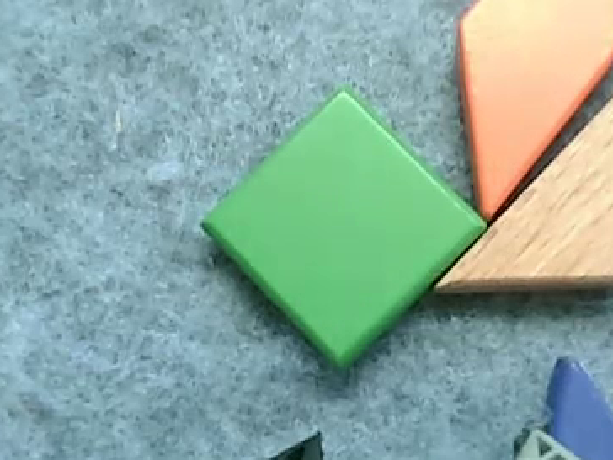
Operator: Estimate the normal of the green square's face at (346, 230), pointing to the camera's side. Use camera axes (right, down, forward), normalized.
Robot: (-0.11, -0.25, -0.96)
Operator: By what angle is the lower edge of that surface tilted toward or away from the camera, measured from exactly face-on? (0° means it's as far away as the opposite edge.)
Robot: toward the camera by 15 degrees
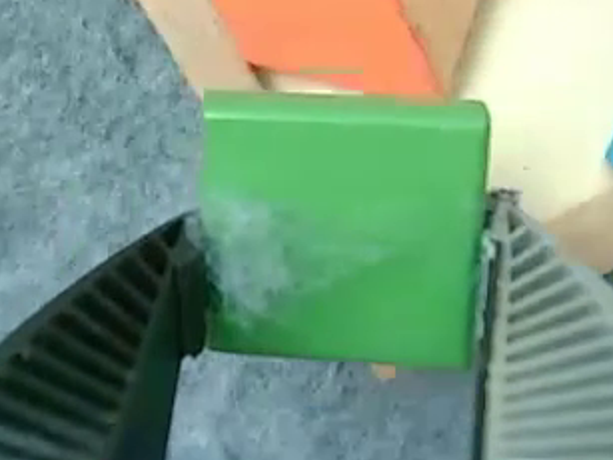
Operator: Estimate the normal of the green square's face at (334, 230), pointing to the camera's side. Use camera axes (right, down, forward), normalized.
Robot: (-0.08, 0.26, -0.96)
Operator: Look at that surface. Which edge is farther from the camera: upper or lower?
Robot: the lower edge
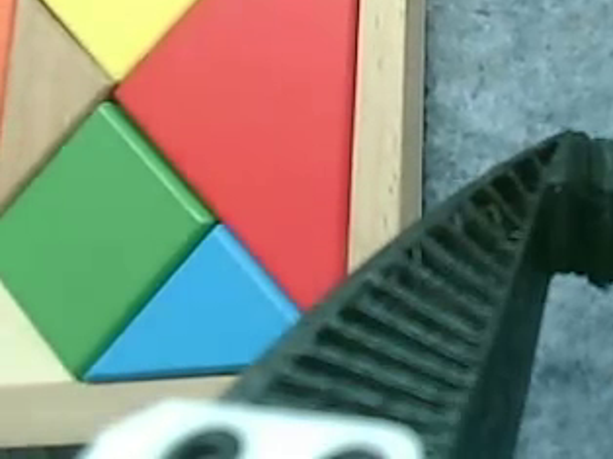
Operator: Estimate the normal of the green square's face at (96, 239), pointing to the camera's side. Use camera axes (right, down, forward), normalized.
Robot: (-0.52, -0.07, -0.85)
